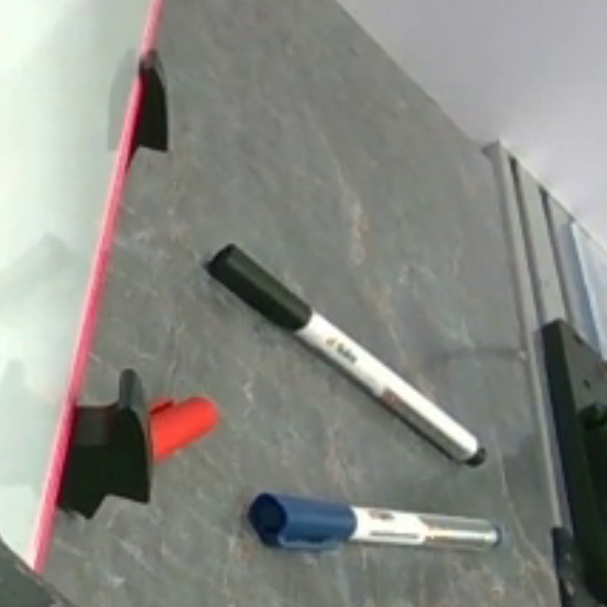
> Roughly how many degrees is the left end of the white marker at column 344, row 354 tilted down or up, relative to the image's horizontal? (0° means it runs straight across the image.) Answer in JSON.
{"direction": "up", "degrees": 38}
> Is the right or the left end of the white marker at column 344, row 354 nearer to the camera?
The left end.
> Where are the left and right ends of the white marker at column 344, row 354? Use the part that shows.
column 216, row 255 and column 483, row 461
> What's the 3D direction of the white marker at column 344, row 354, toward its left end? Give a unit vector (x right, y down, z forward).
x=-0.64, y=-0.53, z=-0.56
